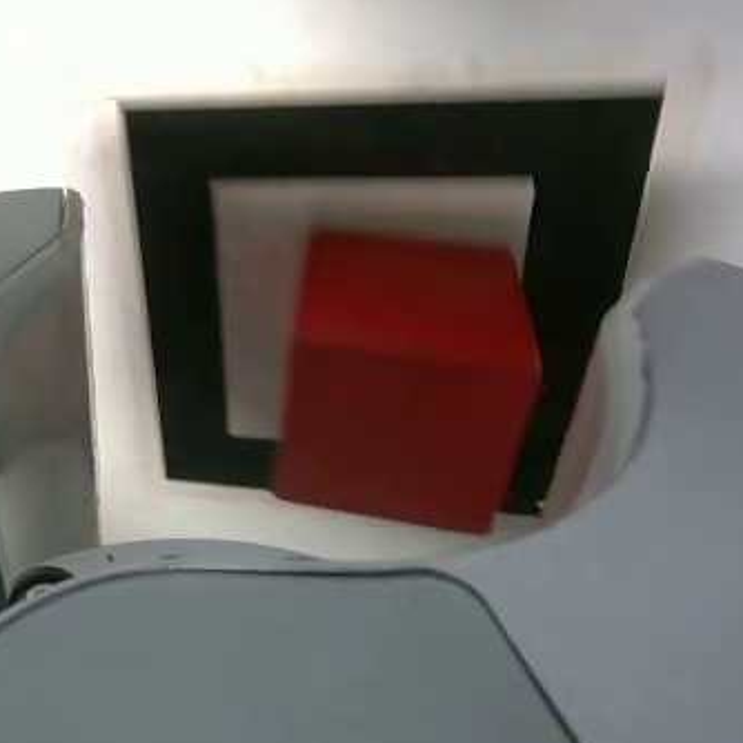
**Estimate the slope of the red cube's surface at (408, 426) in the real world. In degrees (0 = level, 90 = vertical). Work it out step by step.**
Normal (right, down, forward): [-0.02, 0.61, -0.79]
Up: [-0.02, 0.62, -0.79]
Result: 0°.

